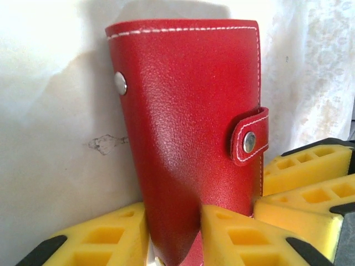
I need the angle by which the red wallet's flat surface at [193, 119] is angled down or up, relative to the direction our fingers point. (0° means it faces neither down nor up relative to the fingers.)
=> 14 degrees up
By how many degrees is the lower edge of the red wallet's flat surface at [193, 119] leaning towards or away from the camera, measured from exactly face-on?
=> 9 degrees away from the camera
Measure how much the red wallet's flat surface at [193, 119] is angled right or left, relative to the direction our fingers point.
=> 40 degrees right
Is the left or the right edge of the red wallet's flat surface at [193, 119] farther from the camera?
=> The right edge
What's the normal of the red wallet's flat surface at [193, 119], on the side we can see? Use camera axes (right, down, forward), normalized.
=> (0.64, 0.16, -0.75)
